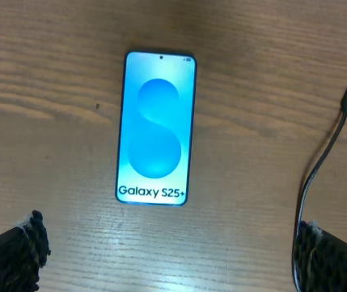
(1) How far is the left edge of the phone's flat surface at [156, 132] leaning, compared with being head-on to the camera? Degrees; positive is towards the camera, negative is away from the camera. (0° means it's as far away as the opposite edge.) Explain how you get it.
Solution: Normal (right, down, forward): [0.06, 0.01, -1.00]
Result: 0
